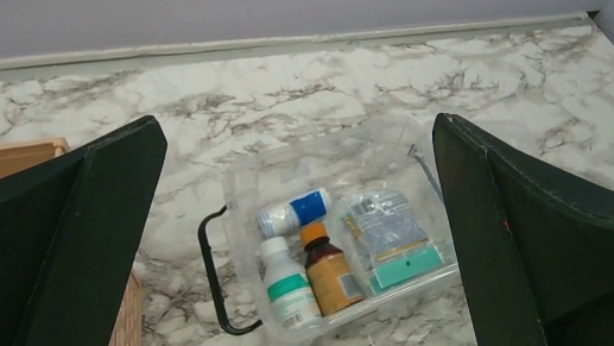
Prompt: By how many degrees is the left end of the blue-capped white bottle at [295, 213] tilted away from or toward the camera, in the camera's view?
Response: toward the camera by 11 degrees

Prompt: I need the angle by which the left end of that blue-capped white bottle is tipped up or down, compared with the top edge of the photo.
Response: down by 24 degrees

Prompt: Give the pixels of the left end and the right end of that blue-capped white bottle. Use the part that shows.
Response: [260, 228] and [330, 197]

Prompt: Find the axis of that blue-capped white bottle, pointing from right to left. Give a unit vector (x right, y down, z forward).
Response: x=-0.90, y=0.36, z=-0.25

